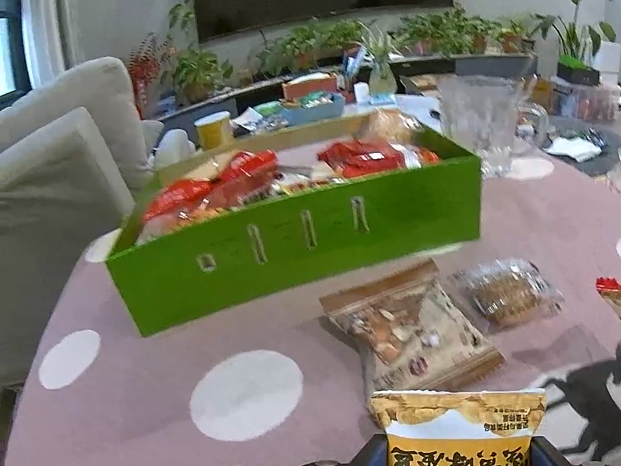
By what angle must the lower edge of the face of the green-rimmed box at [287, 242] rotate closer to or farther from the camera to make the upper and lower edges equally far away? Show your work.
Normal (right, down, forward): [0.14, 0.42, -0.90]
Result: Turn it 26 deg closer to the camera
